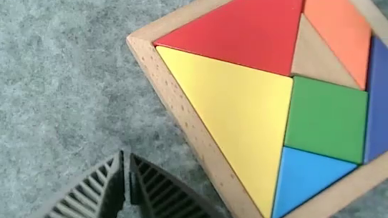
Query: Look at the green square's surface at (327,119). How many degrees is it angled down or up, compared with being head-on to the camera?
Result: 15° up
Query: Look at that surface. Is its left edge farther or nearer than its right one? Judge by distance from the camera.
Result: nearer
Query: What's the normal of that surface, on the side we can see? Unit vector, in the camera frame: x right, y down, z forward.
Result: [0.08, -0.27, -0.96]
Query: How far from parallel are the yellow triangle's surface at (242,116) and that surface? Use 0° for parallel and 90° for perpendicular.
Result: 2°
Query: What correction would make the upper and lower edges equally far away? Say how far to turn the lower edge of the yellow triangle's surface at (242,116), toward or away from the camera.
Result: turn it 16° away from the camera
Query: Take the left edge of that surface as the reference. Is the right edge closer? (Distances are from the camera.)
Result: nope
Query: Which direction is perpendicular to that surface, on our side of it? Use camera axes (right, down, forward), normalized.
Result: [0.10, -0.29, -0.95]
